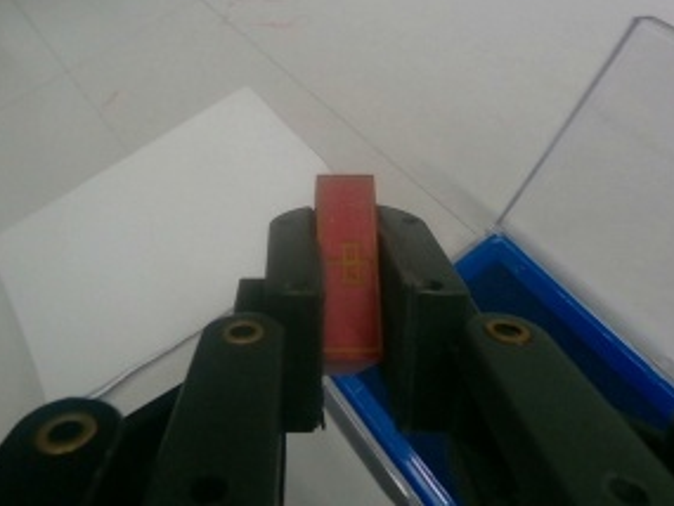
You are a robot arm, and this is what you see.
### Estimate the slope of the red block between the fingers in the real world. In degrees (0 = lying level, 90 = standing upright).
5°

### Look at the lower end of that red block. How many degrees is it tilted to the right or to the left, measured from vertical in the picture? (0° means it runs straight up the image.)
2° right

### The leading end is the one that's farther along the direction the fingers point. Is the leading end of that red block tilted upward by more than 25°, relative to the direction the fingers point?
yes

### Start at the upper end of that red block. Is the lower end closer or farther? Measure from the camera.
closer

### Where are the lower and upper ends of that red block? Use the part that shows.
(x=353, y=372) and (x=346, y=175)

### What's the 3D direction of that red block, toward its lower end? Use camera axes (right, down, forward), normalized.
x=0.02, y=0.92, z=-0.38

